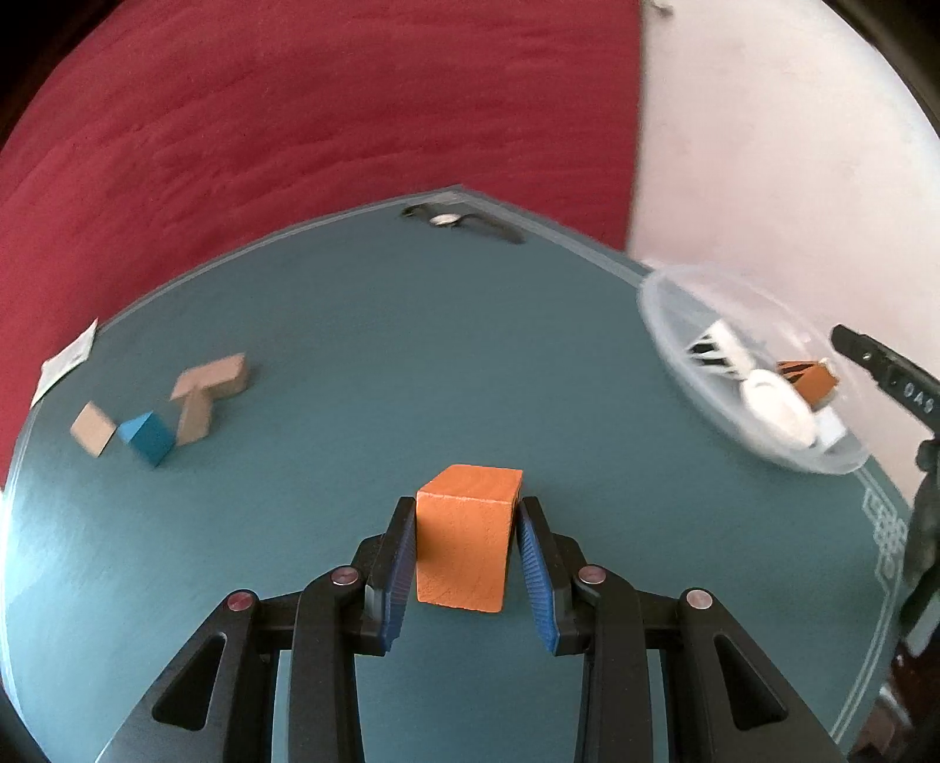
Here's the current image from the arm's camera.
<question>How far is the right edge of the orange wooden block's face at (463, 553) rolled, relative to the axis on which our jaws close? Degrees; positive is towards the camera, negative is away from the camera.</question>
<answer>11</answer>
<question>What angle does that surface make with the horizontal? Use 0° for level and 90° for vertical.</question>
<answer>49°</answer>
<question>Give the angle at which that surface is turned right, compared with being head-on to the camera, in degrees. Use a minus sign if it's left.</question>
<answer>-14</answer>
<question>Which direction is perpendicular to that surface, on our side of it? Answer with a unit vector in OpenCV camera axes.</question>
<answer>[-0.19, 0.03, -0.98]</answer>
